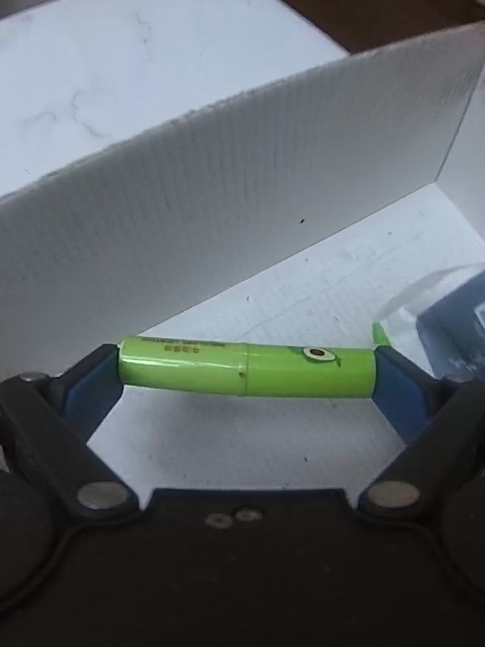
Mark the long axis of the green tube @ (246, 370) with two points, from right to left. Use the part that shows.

(374, 375) and (118, 359)

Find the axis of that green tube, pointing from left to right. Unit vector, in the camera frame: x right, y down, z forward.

[1.00, 0.06, -0.03]

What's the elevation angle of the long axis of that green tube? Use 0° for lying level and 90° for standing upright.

0 deg.

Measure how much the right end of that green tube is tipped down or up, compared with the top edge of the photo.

4 deg down.

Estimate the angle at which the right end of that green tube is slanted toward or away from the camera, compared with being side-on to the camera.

1 deg toward the camera.

